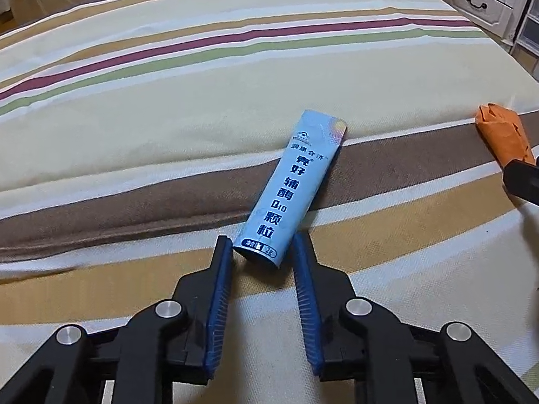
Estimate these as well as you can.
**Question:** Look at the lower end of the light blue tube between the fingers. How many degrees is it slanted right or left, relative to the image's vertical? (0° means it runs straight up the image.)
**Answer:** 26 degrees left

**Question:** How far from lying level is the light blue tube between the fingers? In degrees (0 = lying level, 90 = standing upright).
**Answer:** 4 degrees

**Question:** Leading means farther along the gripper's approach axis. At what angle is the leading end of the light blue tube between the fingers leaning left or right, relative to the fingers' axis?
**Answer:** 28 degrees right

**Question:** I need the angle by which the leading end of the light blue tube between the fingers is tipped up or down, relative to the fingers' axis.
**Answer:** 33 degrees up

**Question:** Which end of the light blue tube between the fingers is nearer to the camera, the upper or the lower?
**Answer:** lower

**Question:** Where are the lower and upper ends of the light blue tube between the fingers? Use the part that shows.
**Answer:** (255, 261) and (328, 113)

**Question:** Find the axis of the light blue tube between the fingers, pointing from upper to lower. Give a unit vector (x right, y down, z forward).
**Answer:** [-0.40, 0.74, -0.54]

